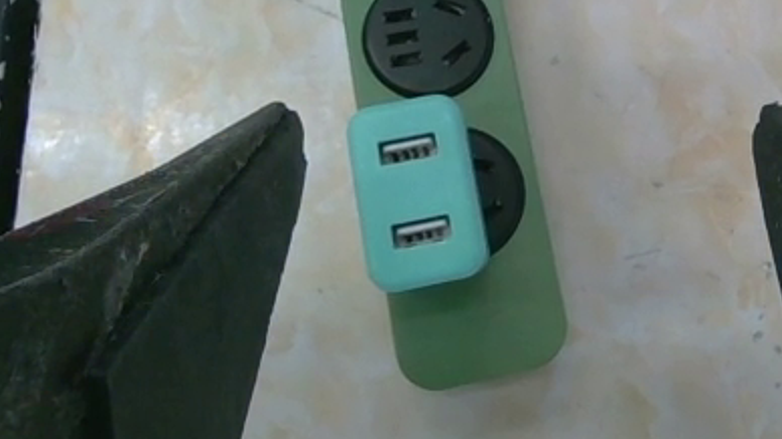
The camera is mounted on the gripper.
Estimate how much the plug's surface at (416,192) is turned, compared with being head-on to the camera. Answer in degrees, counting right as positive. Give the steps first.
Normal (right, down, forward): [-0.10, -0.03, -0.99]
Result: -4

